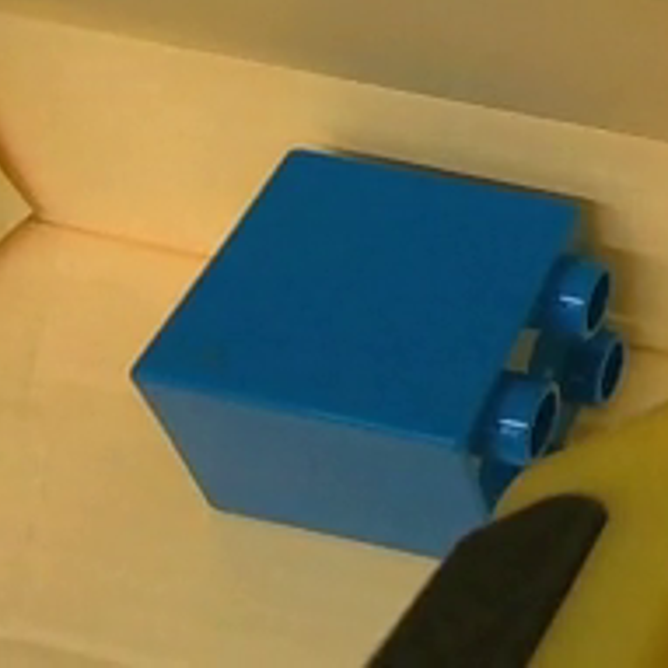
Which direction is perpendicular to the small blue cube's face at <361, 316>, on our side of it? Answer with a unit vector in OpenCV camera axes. x=-0.25, y=-0.49, z=-0.84
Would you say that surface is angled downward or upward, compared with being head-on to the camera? up
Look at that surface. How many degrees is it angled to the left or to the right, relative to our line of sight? 16 deg left
